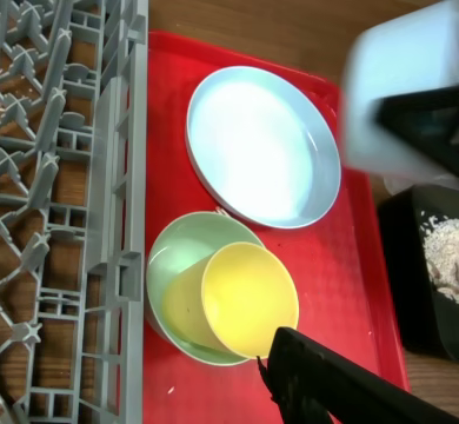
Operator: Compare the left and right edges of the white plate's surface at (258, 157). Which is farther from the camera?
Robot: The right edge
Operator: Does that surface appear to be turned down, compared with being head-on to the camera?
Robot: No
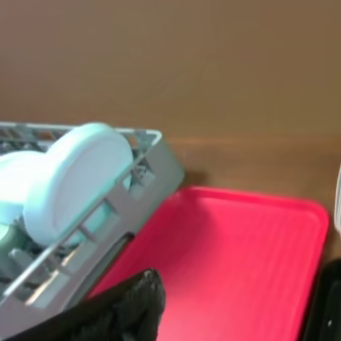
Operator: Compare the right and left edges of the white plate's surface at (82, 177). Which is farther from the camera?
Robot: The right edge
